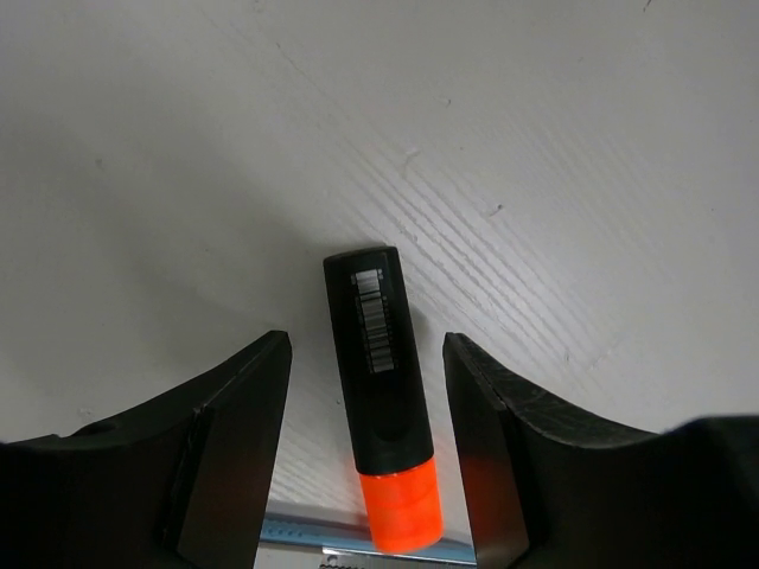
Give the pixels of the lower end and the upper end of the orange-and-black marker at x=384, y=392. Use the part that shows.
x=408, y=551 and x=362, y=250
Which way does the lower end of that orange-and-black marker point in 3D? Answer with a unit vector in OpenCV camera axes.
[0.15, 0.98, 0.14]
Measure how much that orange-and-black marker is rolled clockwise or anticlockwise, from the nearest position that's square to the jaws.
11 degrees anticlockwise
